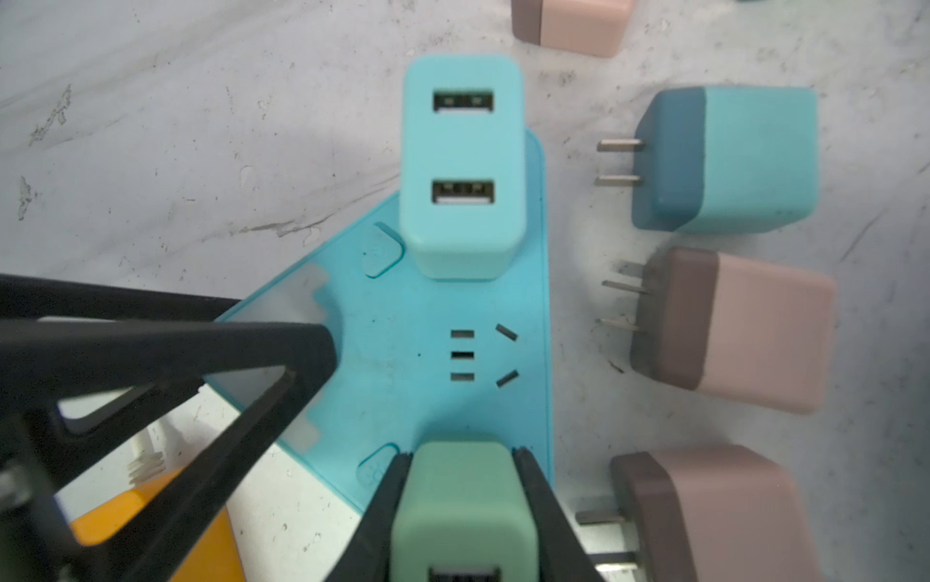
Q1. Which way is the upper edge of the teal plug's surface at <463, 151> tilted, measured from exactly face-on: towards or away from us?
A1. away

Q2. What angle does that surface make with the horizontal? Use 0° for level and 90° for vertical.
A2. 11°

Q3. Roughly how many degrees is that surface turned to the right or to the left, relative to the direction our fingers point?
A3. 3° left

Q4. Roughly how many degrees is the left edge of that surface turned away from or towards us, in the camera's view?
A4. 1° away

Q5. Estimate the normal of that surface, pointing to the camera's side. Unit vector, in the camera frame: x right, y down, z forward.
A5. (-0.01, -0.09, -1.00)

